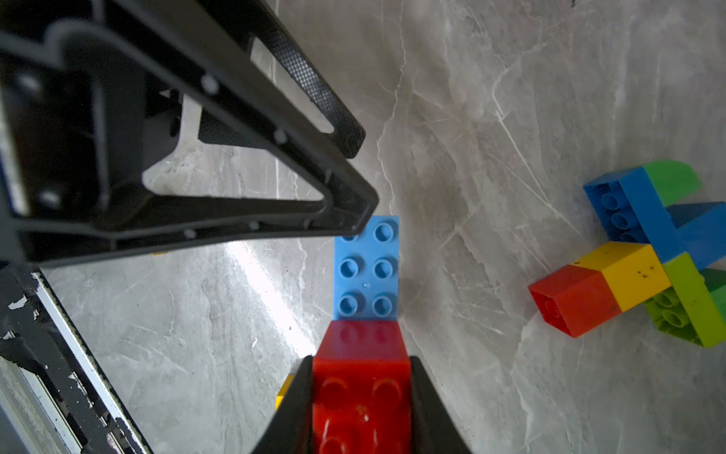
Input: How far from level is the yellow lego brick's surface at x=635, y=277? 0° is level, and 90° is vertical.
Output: 2 degrees
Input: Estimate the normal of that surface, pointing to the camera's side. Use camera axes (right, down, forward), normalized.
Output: [-0.06, 0.00, -1.00]
